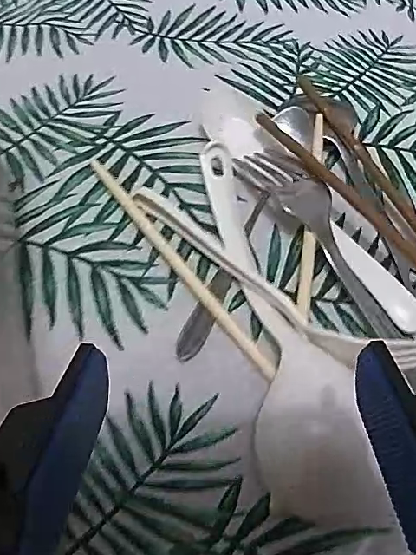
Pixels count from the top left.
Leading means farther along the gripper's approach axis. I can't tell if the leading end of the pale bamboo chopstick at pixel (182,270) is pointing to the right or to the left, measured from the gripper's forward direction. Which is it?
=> Left
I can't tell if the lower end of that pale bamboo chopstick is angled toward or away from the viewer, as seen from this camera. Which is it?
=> Toward
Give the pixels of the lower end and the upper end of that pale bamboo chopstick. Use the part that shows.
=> (276,378) and (91,159)
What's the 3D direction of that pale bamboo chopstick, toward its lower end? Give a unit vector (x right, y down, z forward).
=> (0.60, 0.69, -0.41)
